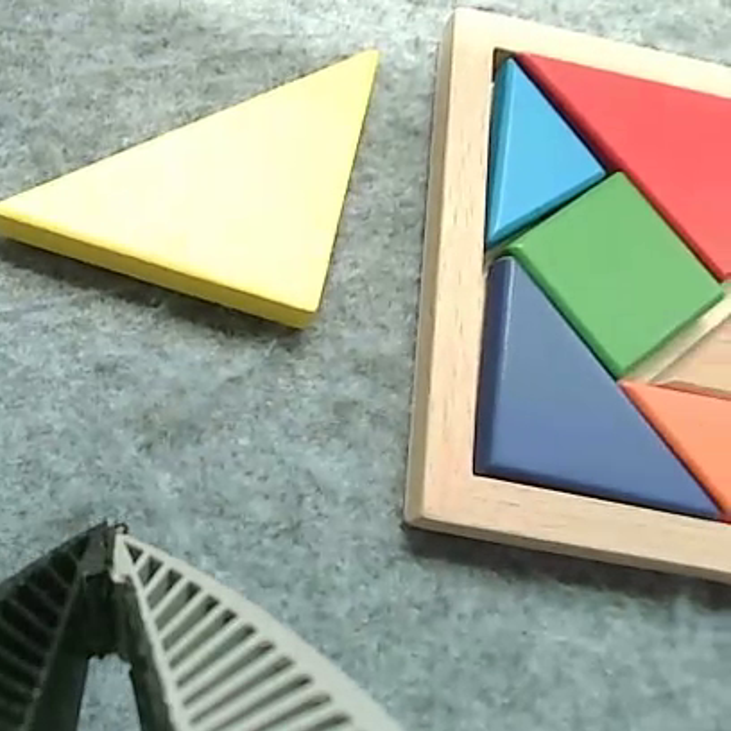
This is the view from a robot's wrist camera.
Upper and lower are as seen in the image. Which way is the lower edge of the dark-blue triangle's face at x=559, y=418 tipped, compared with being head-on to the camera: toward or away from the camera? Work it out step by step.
Normal (right, down, forward): (0.33, -0.34, -0.88)
Result: toward the camera
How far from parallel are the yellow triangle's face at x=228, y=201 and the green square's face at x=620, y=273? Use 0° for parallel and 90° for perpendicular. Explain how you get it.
Normal (right, down, forward): (0.34, -0.36, -0.87)
Other normal: (0.31, -0.36, -0.88)
Result: 1°
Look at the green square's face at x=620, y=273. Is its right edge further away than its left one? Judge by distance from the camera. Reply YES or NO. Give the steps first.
Normal (right, down, forward): (0.31, -0.36, -0.88)
Result: YES
